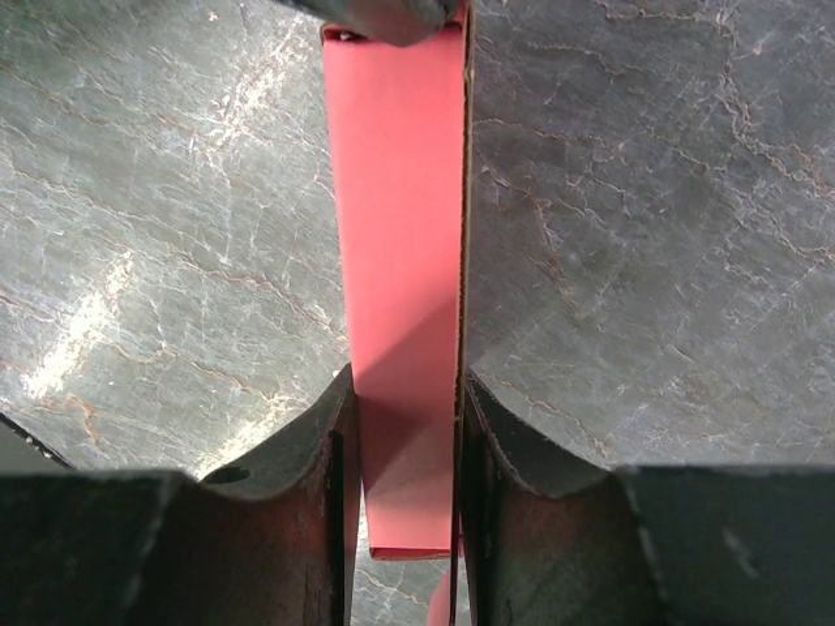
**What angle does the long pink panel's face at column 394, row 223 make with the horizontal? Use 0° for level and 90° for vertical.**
5 degrees

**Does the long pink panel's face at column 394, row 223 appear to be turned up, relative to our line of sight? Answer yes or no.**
No

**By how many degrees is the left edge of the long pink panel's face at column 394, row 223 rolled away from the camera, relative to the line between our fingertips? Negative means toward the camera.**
6

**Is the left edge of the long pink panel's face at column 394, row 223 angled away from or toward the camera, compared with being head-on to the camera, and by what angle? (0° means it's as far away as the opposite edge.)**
7 degrees away from the camera

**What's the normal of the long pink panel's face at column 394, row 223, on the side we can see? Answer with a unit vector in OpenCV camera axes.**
(-0.08, 0.47, -0.88)

